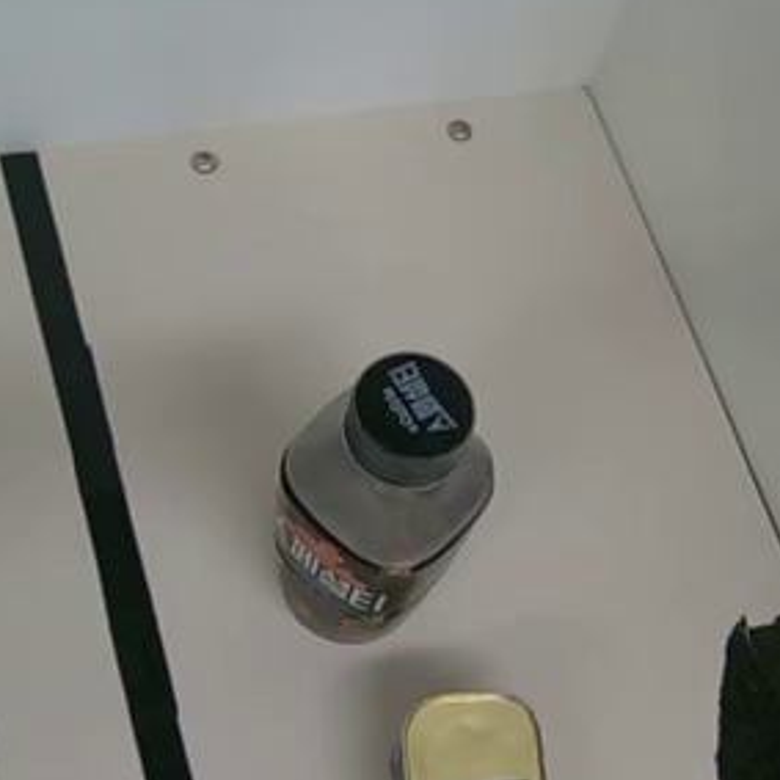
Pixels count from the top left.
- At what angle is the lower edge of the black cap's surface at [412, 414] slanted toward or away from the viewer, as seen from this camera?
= 28 degrees toward.
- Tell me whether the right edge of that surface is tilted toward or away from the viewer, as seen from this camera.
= Away.
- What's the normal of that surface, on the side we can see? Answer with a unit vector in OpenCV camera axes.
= x=0.15, y=-0.49, z=-0.86
